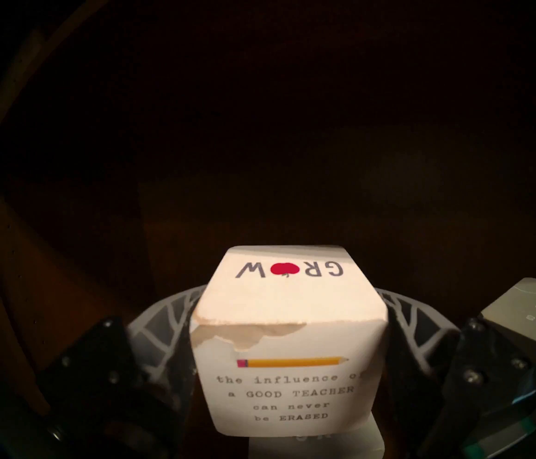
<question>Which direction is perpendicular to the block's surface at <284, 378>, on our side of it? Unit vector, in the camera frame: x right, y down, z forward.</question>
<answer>(-0.05, 0.25, -0.97)</answer>
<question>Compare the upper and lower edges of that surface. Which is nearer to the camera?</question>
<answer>Upper.</answer>
